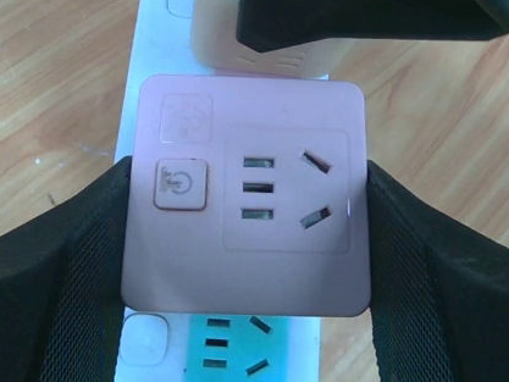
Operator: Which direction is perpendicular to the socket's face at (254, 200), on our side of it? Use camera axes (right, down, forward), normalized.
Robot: [0.05, -0.12, -0.99]
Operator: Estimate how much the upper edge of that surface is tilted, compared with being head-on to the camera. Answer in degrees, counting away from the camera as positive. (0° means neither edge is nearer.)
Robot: 6
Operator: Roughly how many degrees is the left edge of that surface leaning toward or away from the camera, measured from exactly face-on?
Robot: 3 degrees toward.
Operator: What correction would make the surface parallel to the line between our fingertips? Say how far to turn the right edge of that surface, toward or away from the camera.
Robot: Turn it 3 degrees toward the camera.
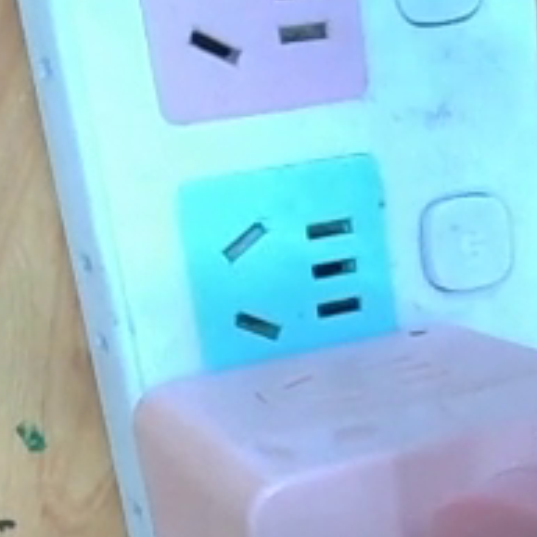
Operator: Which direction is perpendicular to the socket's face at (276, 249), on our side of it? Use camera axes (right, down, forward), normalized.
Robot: [0.33, 0.11, -0.94]
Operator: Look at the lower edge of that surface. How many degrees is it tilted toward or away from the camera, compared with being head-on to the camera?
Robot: 6 degrees away.
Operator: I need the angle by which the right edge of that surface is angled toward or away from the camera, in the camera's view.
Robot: 20 degrees away.
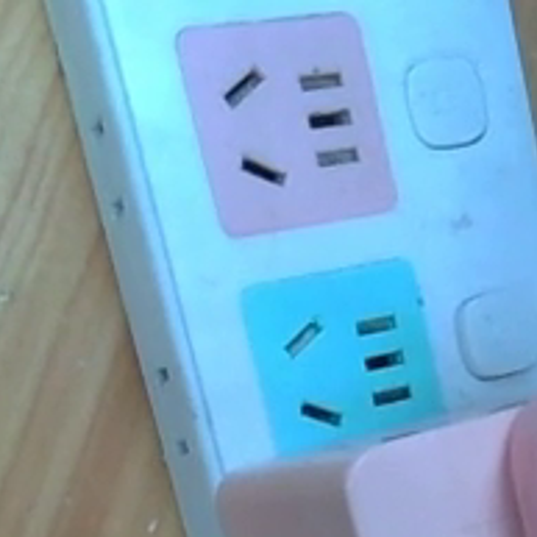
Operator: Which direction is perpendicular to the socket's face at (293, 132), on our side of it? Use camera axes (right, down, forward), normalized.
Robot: [0.31, -0.20, -0.93]
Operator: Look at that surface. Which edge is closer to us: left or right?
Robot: Left.
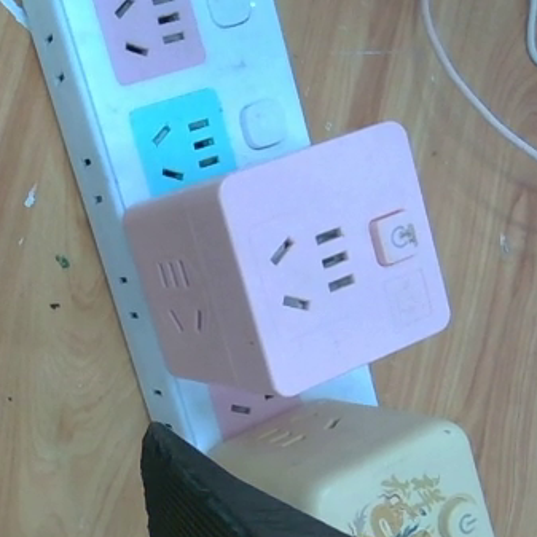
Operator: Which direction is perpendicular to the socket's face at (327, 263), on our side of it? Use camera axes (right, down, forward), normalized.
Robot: [0.56, -0.05, -0.83]
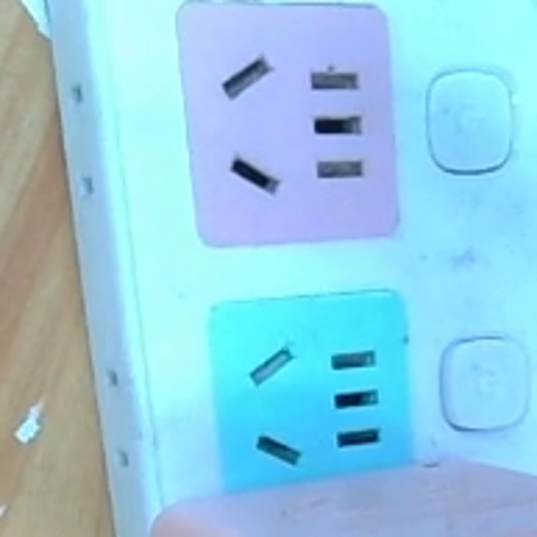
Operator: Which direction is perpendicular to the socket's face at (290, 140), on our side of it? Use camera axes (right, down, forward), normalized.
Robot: [0.33, -0.08, -0.94]
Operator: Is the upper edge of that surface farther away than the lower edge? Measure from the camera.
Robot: Yes.
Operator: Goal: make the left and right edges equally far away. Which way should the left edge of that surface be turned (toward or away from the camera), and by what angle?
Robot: Turn it 21 degrees away from the camera.
